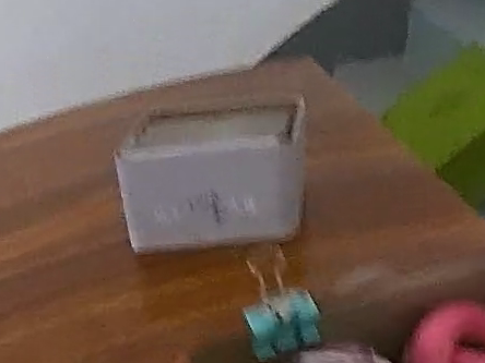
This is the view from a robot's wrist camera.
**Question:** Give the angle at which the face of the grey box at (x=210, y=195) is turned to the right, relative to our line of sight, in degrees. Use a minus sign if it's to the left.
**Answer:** -11

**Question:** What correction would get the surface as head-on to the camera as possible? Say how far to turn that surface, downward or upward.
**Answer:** turn it upward by 26°

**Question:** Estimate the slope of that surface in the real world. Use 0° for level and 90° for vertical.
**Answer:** 88°

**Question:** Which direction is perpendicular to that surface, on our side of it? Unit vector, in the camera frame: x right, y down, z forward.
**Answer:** x=-0.14, y=0.41, z=-0.90

